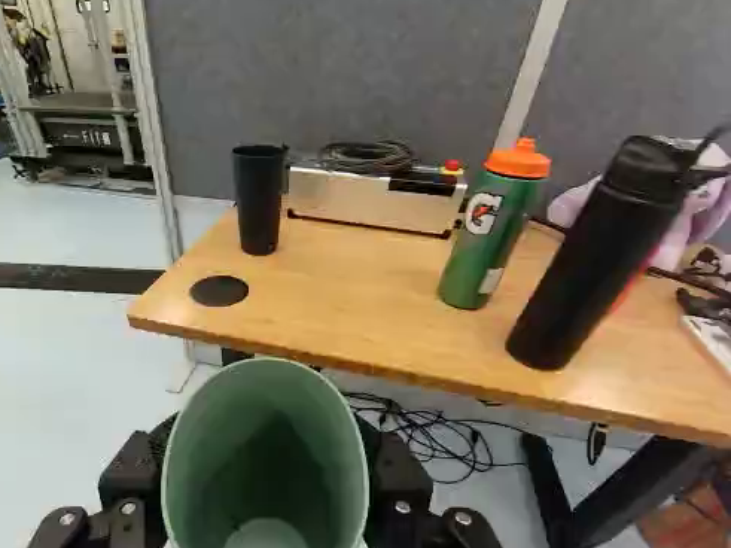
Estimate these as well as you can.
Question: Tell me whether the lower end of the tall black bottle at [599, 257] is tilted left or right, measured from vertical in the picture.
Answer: Left

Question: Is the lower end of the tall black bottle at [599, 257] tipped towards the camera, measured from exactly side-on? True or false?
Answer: False

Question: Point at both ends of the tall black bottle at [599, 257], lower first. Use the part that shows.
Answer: [529, 365] and [681, 117]

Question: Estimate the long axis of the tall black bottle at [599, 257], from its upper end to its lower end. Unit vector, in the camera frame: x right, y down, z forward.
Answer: [-0.15, 0.87, 0.47]

